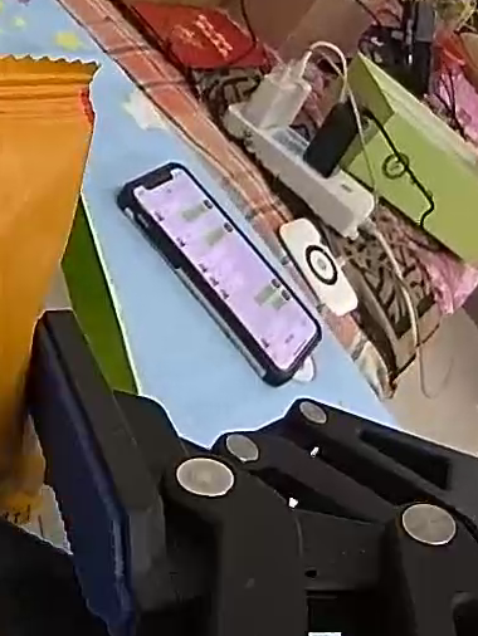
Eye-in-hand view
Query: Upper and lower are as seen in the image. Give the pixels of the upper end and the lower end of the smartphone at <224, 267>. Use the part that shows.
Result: <139, 171> and <305, 365>
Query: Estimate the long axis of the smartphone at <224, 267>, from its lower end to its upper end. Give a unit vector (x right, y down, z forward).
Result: x=-0.65, y=-0.76, z=-0.03
